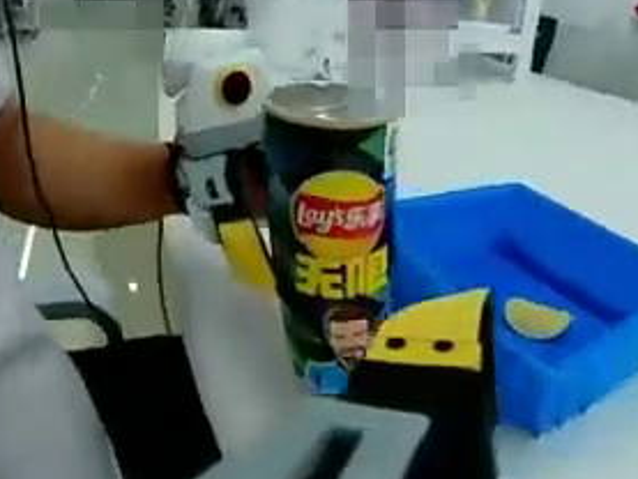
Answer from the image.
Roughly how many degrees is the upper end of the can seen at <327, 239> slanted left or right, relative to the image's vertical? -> 2 degrees left.
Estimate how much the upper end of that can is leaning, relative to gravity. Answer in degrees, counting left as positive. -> -2
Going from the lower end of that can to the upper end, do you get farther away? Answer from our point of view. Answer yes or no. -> No.
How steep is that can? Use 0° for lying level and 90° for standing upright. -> 88 degrees.
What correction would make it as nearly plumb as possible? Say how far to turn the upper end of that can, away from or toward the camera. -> Turn it 1 degree toward the camera.
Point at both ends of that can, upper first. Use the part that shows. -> <332, 84> and <340, 393>
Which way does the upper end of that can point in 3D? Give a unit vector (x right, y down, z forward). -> (0.01, -0.87, -0.49)
